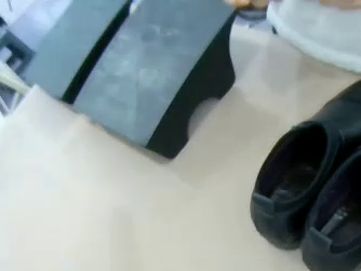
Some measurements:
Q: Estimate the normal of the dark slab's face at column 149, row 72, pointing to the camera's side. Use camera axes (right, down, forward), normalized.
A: x=-0.56, y=-0.36, z=-0.75
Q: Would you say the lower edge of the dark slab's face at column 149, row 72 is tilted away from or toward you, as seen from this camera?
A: toward
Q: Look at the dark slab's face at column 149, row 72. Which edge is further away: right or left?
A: left
